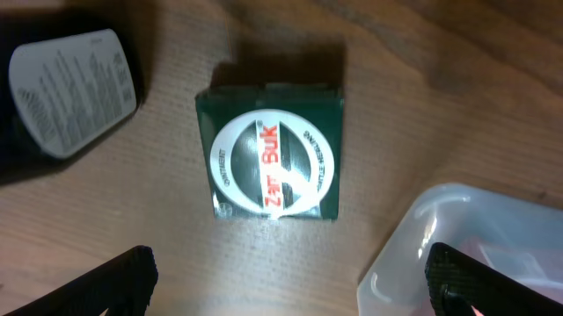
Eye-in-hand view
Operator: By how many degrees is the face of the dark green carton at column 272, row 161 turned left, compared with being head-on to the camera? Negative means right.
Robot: 6
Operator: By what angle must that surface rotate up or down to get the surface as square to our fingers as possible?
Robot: turn it 3 deg up
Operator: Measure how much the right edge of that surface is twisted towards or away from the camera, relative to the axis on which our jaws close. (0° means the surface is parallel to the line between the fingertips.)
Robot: 3 deg towards the camera
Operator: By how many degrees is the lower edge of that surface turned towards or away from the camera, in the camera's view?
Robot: 30 deg away from the camera
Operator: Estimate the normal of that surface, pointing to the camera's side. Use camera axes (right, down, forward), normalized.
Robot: [-0.07, 0.49, -0.87]
